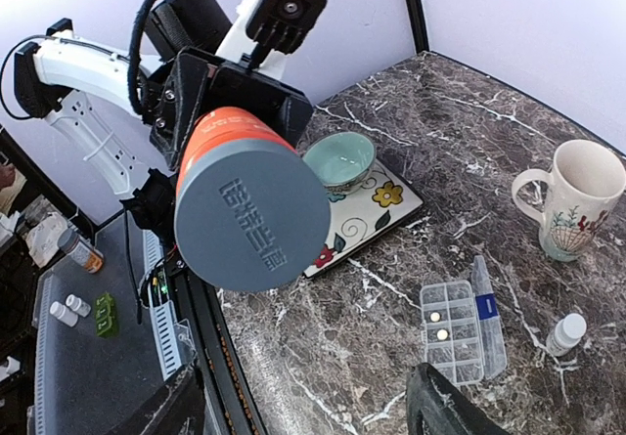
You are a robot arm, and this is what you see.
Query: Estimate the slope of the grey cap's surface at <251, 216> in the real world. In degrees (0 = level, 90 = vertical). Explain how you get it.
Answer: Normal (right, down, forward): x=0.31, y=0.39, z=-0.87
Up: x=-0.30, y=-0.61, z=-0.73
Result: 72 degrees.
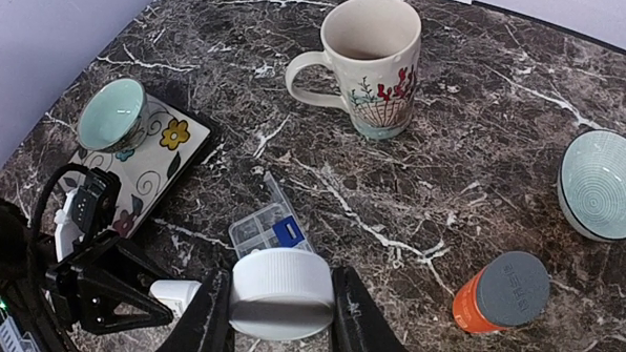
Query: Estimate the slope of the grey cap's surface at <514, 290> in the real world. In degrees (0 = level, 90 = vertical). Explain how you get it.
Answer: Normal (right, down, forward): x=-0.20, y=-0.45, z=-0.87
Up: x=-0.21, y=-0.43, z=-0.88
Result: 1 degree.
